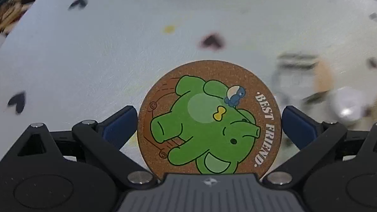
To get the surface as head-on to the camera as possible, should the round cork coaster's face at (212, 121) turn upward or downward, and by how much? turn it 6 degrees downward
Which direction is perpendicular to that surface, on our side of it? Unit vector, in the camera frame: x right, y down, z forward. x=-0.02, y=-0.18, z=-0.98
